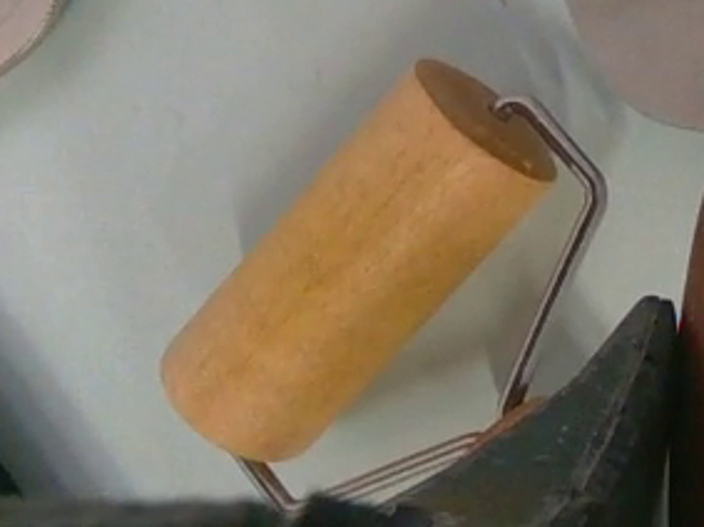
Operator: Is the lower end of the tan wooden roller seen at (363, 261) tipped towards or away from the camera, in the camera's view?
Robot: Away
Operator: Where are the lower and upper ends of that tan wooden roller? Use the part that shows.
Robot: (205, 437) and (506, 103)
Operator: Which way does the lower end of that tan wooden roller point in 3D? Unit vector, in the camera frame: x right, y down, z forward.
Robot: [-0.58, 0.69, 0.43]
